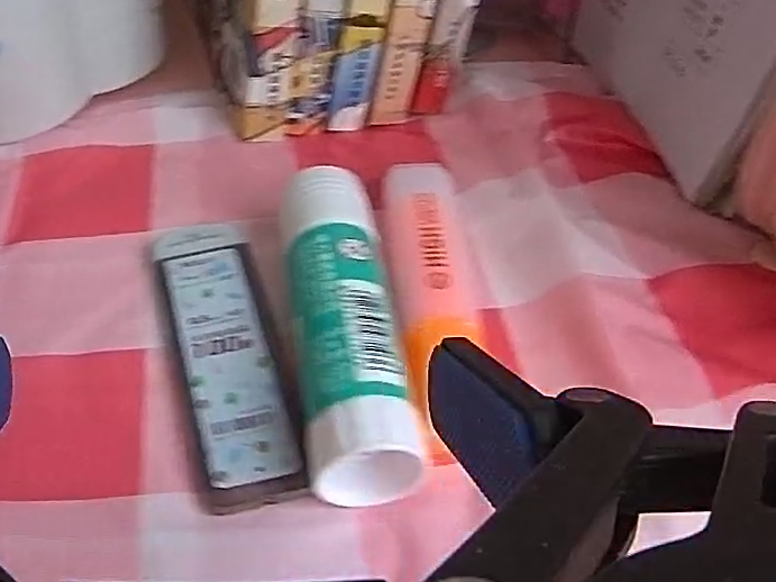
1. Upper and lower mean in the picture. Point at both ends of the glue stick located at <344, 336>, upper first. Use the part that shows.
<315, 166> and <369, 506>
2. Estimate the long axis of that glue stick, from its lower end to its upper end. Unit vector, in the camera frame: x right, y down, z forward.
[-0.16, -0.72, 0.68]
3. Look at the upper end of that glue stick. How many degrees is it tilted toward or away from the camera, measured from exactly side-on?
Away by 42°
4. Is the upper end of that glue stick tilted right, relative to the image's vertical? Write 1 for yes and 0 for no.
0
